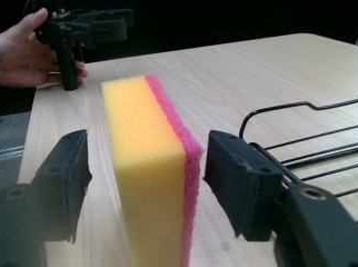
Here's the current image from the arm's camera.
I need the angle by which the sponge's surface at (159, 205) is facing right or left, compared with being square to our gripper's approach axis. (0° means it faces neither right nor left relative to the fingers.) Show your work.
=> Normal (right, down, forward): (0.28, 0.54, -0.79)
Fingers: (-0.21, -0.31, 0.93)
Result: right by 6 degrees
